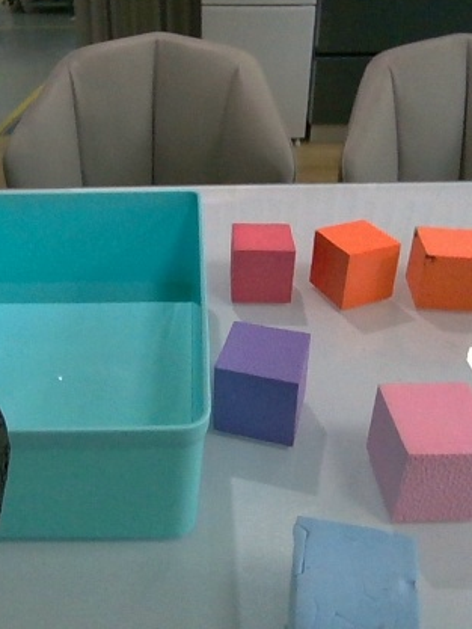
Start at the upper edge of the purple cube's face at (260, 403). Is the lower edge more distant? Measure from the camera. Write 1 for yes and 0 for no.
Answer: 1
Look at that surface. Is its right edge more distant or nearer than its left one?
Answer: Nearer
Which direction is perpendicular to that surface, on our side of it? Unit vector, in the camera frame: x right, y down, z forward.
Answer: [-0.21, 0.57, -0.79]
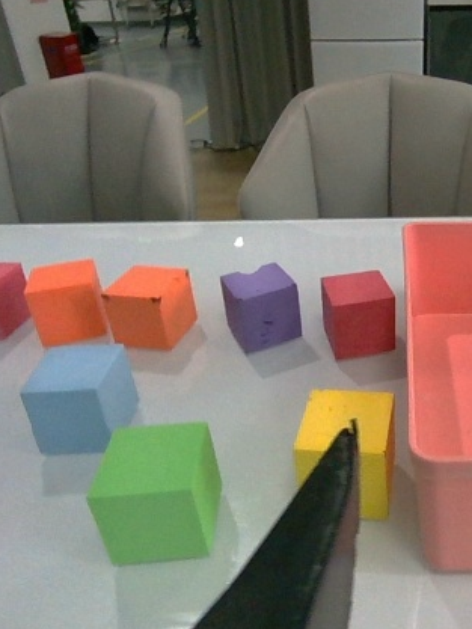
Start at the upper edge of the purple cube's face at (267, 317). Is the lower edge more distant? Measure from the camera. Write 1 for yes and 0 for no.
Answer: 1
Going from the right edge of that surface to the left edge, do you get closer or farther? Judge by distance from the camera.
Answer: Closer
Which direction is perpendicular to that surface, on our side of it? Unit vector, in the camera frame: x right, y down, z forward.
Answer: [0.30, 0.48, -0.82]
